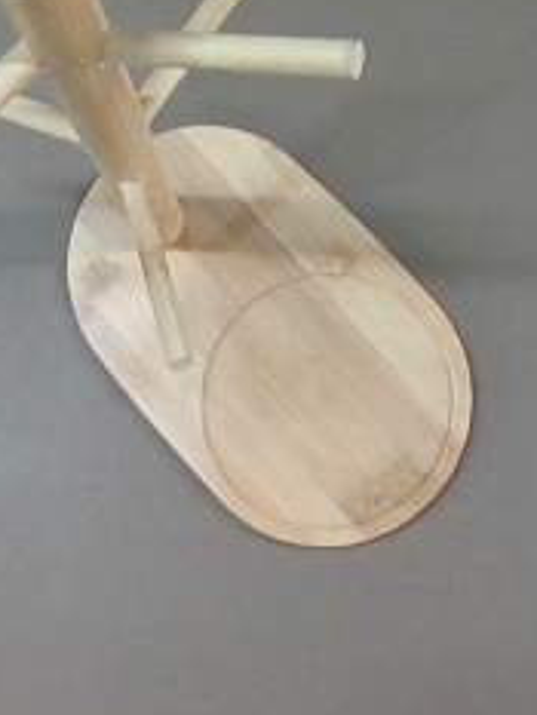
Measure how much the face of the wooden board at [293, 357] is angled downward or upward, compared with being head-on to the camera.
up by 7°
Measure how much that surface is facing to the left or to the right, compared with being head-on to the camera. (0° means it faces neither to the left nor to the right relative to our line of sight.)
0°
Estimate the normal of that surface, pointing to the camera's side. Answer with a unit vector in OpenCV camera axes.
x=-0.03, y=-0.13, z=-0.99
